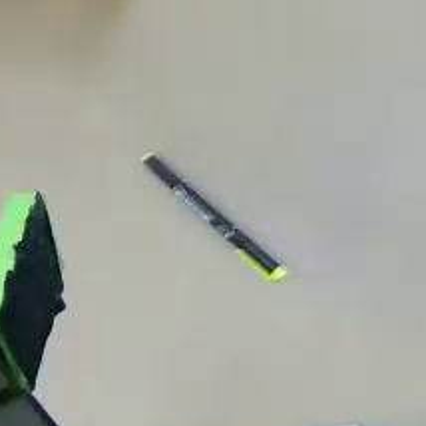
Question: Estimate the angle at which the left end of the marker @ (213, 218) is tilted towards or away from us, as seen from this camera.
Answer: away from us by 10 degrees

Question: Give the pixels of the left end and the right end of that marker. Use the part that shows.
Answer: (145, 156) and (282, 278)

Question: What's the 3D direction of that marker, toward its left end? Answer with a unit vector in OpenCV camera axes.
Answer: [-0.73, -0.66, 0.18]

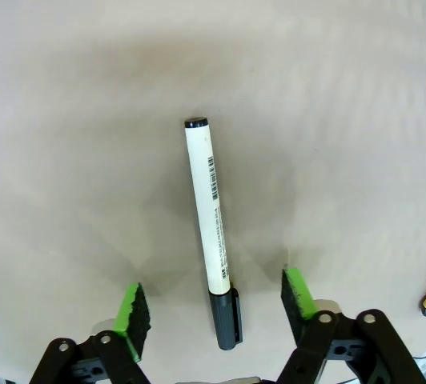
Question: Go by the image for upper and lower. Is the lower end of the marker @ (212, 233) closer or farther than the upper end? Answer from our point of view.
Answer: farther

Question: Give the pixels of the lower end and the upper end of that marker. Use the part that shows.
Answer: (229, 349) and (193, 118)

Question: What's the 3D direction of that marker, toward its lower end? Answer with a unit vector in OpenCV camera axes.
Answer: [0.14, 0.93, 0.33]

